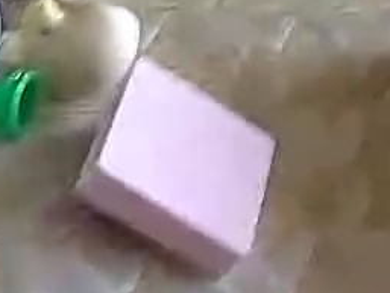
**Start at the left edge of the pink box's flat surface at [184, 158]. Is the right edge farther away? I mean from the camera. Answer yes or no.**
yes

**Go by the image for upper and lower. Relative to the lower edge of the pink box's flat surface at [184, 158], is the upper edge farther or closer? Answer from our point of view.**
farther

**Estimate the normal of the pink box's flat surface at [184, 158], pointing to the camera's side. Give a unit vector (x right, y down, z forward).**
x=0.52, y=-0.56, z=-0.64

